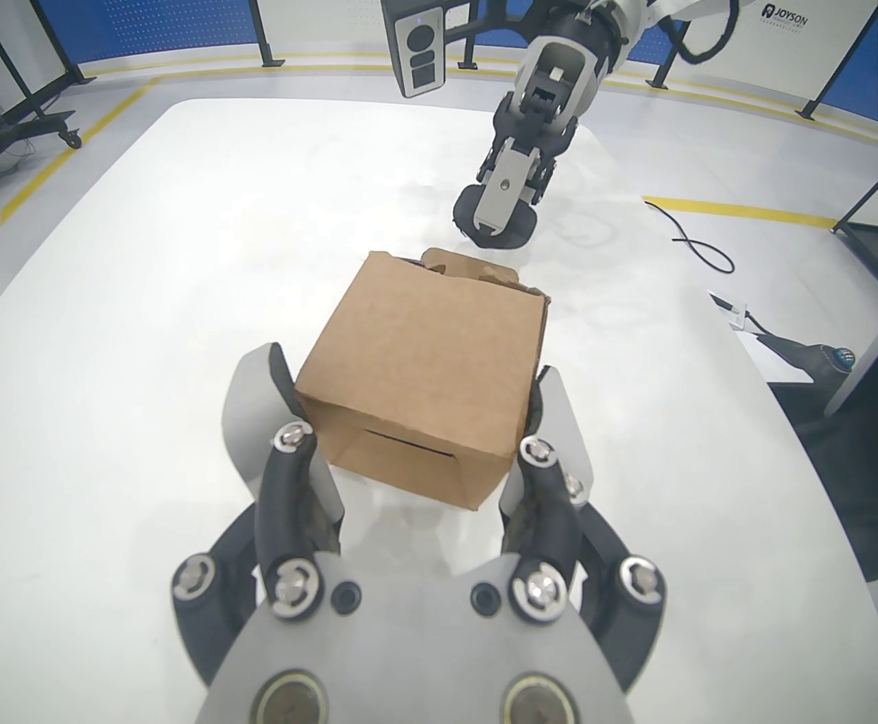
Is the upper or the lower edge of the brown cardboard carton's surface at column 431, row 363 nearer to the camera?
lower
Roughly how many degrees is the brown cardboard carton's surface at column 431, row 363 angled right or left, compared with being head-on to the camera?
6 deg right
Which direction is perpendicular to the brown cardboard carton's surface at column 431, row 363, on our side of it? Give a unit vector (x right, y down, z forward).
x=0.10, y=-0.54, z=-0.84
